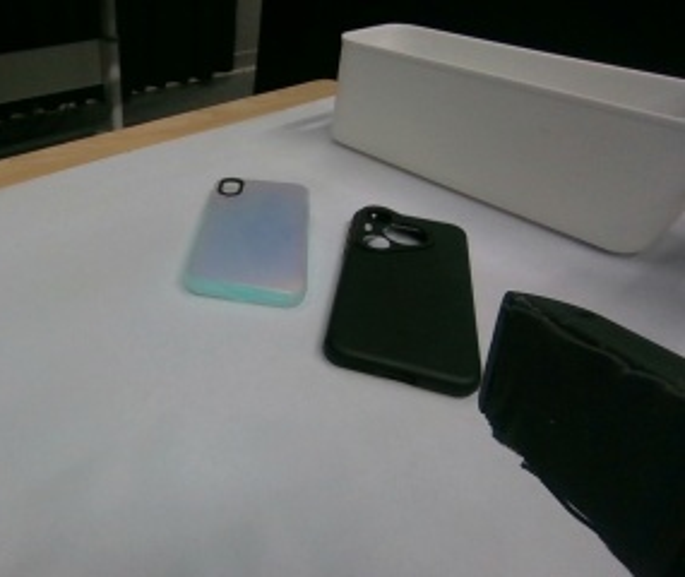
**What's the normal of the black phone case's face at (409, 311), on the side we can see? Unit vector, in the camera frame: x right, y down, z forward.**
(0.20, -0.78, -0.59)

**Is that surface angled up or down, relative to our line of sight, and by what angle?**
Up by 52°.

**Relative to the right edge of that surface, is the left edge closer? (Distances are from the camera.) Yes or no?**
Yes.

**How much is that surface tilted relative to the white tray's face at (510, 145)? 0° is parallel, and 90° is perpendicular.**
87°.

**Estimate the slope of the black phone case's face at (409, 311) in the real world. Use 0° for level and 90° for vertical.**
1°.

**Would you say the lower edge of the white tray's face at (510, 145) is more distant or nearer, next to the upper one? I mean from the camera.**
More distant.

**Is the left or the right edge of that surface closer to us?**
Right.

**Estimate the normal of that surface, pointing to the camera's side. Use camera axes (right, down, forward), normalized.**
(-0.61, 0.41, -0.68)

